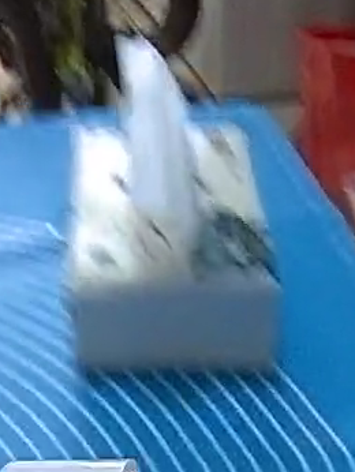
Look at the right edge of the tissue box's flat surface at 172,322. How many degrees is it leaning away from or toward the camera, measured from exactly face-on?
away by 3 deg

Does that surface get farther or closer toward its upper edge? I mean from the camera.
closer

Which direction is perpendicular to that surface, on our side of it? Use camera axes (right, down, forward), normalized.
[0.05, 0.51, -0.86]

